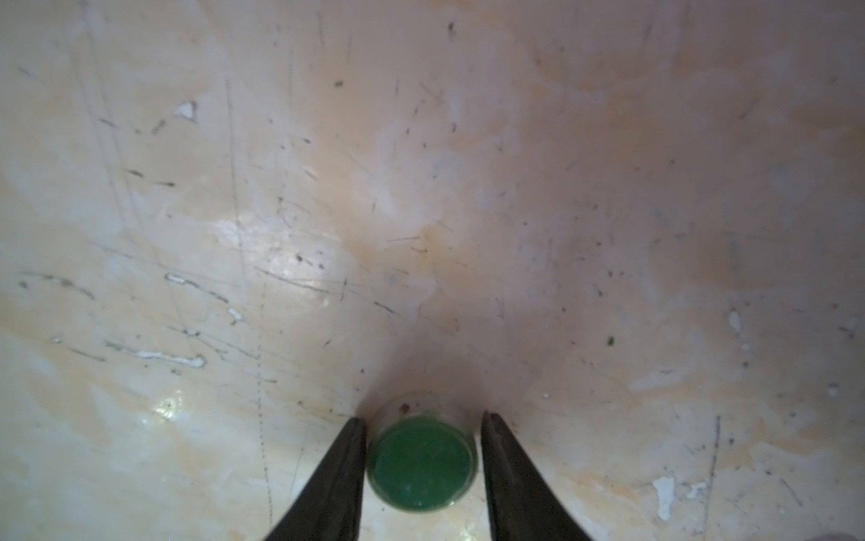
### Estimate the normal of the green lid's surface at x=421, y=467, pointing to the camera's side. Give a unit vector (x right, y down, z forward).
x=0.07, y=0.21, z=-0.97

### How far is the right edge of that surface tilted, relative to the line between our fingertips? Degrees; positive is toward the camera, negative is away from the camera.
-2

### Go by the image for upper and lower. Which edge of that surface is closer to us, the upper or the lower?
the upper edge

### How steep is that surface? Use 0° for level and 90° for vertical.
5 deg

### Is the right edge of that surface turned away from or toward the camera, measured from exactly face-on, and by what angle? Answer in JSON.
{"direction": "away", "degrees": 2}

